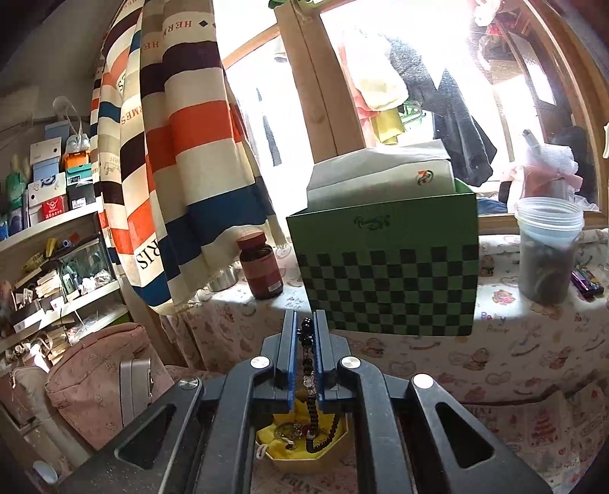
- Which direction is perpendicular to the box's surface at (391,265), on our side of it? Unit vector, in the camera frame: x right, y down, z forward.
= (-0.49, 0.36, -0.79)
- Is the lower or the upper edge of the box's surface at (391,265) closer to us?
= The upper edge.
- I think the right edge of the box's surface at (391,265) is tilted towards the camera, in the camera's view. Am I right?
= Yes.
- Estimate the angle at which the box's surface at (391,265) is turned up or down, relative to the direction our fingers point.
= 12 degrees down.
